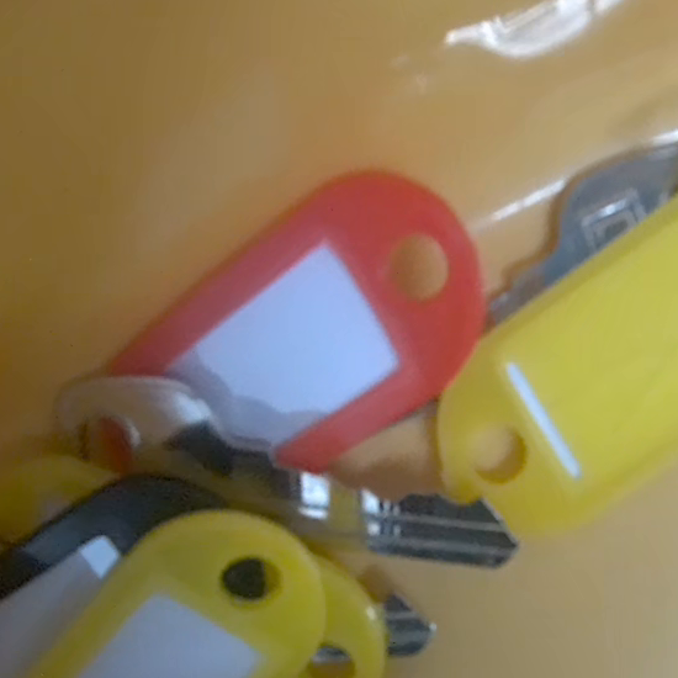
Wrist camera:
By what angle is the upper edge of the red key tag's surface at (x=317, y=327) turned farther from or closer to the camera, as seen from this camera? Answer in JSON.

{"direction": "farther", "degrees": 1}

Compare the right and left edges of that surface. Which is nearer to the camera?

Right.

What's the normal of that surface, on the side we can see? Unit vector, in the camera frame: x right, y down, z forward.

[-0.16, -0.01, -0.99]

